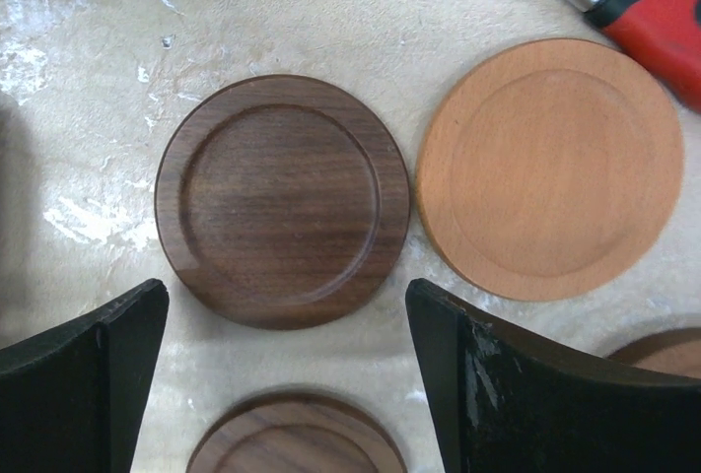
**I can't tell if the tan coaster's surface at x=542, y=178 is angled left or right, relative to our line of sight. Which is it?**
Right

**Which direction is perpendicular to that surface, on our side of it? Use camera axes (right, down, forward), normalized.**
x=0.12, y=0.13, z=-0.98

